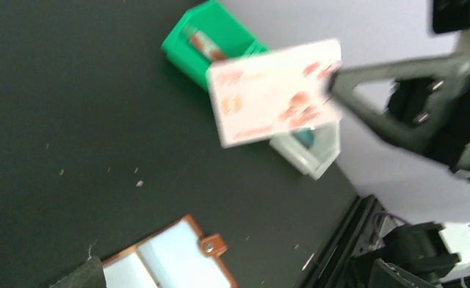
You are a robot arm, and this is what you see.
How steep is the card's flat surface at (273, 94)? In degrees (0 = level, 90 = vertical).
63 degrees
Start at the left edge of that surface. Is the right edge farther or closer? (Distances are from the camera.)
farther
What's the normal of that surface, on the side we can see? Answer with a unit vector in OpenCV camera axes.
x=0.07, y=0.24, z=-0.97
